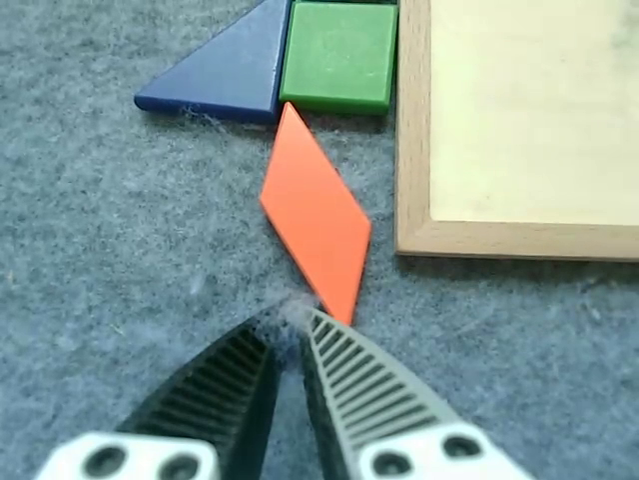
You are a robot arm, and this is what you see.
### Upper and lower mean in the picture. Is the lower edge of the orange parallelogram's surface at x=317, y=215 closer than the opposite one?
yes

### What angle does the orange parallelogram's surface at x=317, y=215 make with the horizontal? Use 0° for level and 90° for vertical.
3 degrees

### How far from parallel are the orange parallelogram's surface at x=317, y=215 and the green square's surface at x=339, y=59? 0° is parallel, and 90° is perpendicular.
1 degree

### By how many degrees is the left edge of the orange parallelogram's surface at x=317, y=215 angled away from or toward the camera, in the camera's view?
away by 1 degree

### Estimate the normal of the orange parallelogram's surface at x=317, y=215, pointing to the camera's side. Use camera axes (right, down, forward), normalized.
[-0.02, -0.16, -0.99]

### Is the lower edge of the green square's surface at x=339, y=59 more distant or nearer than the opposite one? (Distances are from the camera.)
nearer

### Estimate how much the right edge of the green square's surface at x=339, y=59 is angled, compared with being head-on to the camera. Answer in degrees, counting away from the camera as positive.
0

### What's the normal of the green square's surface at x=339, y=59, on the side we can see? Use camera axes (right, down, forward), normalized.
[-0.03, -0.17, -0.99]

